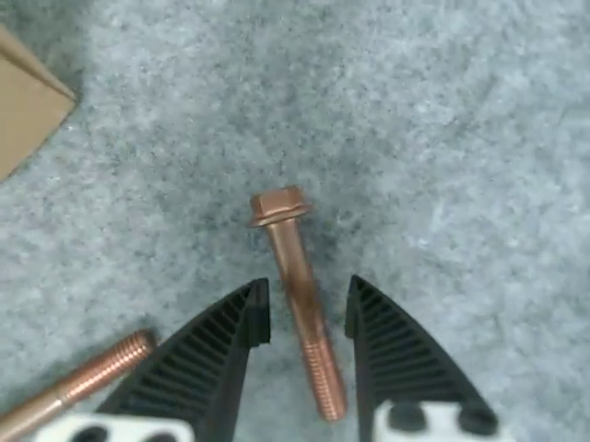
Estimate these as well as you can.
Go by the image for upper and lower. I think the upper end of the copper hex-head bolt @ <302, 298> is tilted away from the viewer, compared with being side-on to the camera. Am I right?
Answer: no
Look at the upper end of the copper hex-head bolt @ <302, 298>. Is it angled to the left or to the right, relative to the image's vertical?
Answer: to the left
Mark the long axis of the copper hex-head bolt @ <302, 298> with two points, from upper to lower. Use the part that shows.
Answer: <272, 190> and <335, 420>
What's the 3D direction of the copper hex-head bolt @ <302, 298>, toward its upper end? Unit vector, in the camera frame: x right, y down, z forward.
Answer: (-0.26, -0.96, -0.08)
